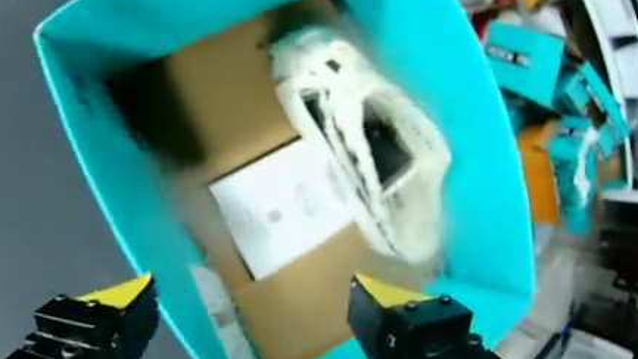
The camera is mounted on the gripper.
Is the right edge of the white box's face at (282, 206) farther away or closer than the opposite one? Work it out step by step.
Normal (right, down, forward): (0.34, 0.04, -0.94)
Result: farther away
